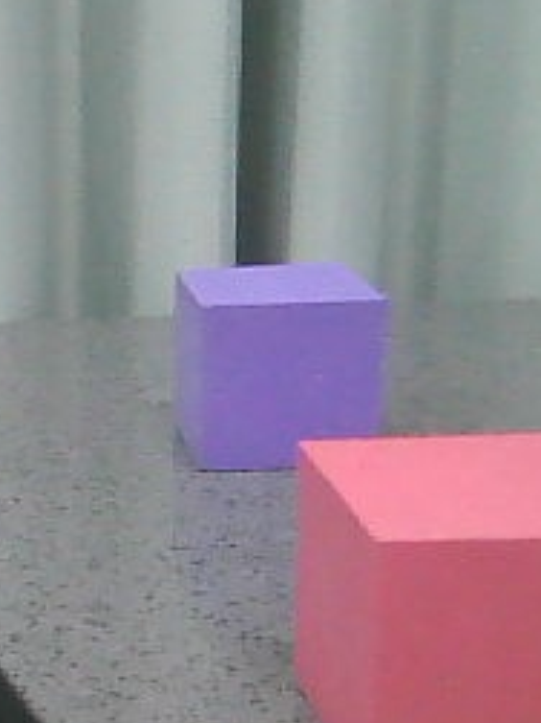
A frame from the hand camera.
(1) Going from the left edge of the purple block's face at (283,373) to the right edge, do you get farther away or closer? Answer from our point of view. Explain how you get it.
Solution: Normal (right, down, forward): [0.22, 0.29, -0.93]
Result: farther away
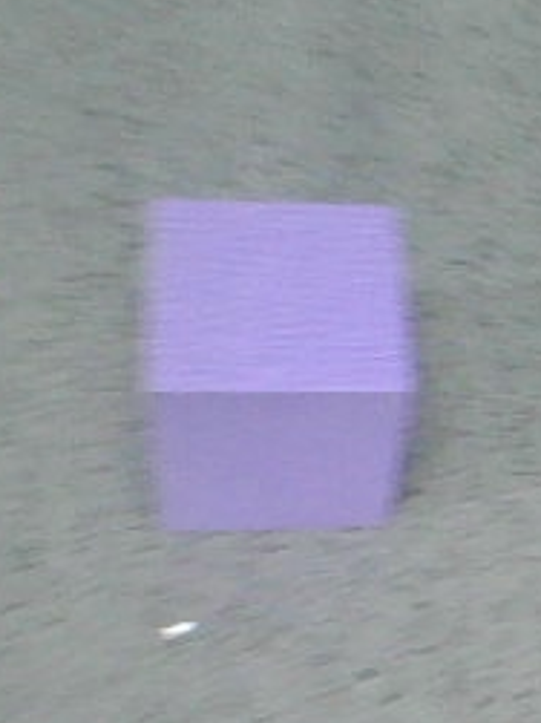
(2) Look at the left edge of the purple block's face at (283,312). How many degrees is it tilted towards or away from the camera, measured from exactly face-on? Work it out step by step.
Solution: Normal (right, down, forward): [0.01, -0.64, -0.77]
Result: towards the camera by 1 degree
